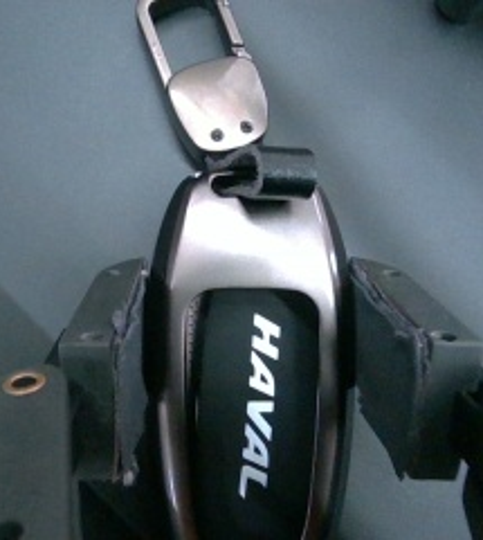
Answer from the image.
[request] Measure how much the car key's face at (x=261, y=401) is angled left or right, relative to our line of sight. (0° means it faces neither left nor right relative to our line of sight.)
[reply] 0°
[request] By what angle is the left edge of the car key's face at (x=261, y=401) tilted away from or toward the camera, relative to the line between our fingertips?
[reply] away by 7°
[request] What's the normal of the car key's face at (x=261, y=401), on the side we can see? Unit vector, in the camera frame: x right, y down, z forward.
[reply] [-0.04, 0.02, -1.00]
